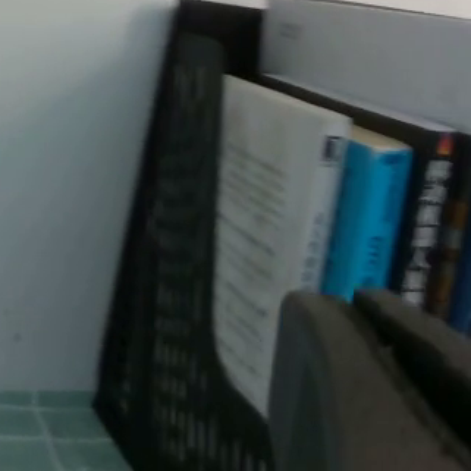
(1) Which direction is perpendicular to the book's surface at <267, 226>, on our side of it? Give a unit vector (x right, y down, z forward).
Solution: x=-0.89, y=-0.04, z=-0.46
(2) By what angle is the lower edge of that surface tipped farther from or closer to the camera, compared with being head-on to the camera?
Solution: closer to the camera by 5°
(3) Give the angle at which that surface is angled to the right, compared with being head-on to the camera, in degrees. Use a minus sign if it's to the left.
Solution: -61
